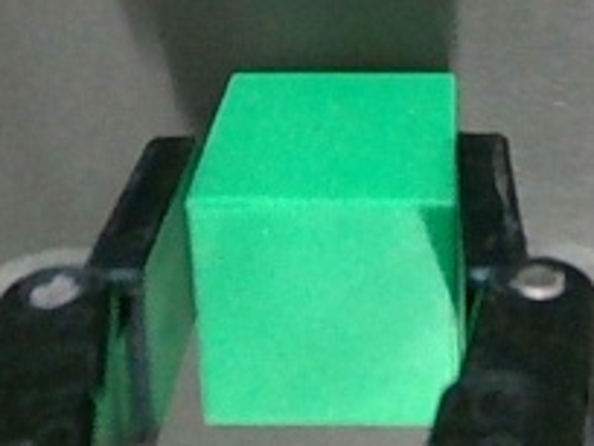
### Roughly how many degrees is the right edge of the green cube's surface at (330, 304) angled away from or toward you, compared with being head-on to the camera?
7° toward

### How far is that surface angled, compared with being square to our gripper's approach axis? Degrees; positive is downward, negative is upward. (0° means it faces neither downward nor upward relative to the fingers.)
6

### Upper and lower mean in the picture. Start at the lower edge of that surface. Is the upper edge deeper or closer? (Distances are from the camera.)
closer

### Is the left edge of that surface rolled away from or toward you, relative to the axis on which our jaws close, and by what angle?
3° away

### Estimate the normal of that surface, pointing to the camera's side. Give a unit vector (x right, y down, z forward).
x=-0.13, y=0.51, z=-0.85

